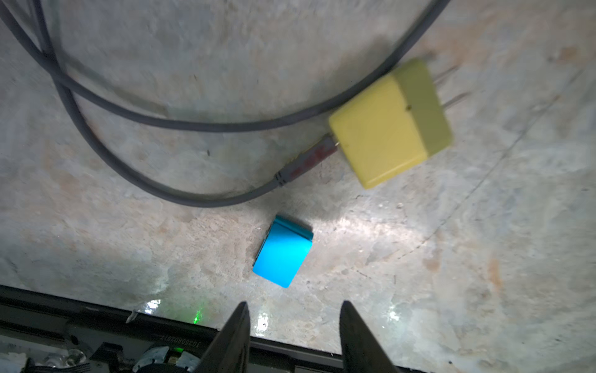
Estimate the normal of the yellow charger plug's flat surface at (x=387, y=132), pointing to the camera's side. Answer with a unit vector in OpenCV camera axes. x=-0.10, y=0.30, z=-0.95
